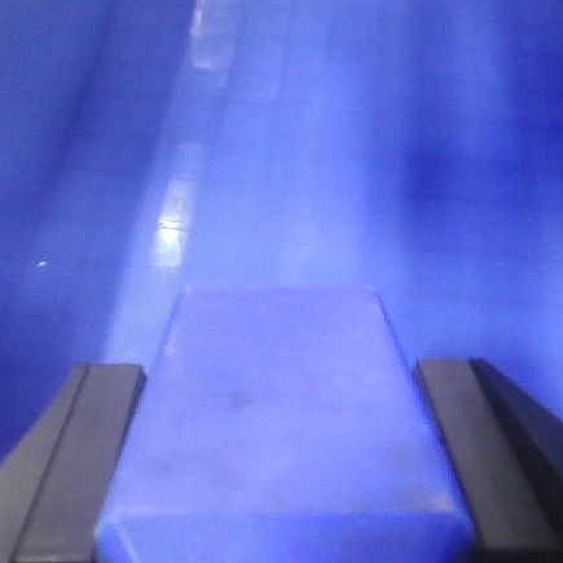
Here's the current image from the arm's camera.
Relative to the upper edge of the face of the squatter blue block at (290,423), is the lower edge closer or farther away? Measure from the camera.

closer

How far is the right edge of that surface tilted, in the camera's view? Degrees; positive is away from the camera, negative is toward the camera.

0

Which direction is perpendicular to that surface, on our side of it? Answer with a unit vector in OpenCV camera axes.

x=0.00, y=-0.86, z=-0.51

